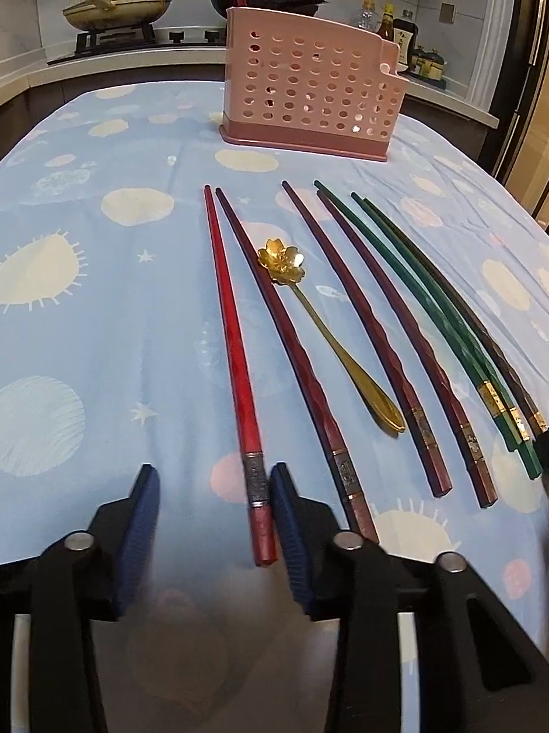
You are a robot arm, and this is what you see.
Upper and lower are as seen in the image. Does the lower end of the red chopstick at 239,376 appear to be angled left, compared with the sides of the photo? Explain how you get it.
Ends: lower 266,566; upper 207,186
Result: Nope.
